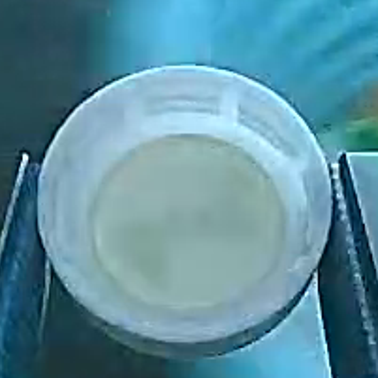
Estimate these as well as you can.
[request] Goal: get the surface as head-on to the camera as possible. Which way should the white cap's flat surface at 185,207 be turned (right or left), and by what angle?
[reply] turn it right by 6°
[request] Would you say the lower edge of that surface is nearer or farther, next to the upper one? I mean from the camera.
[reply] nearer
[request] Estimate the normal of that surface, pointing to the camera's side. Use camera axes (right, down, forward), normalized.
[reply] [-0.09, -0.26, -0.96]
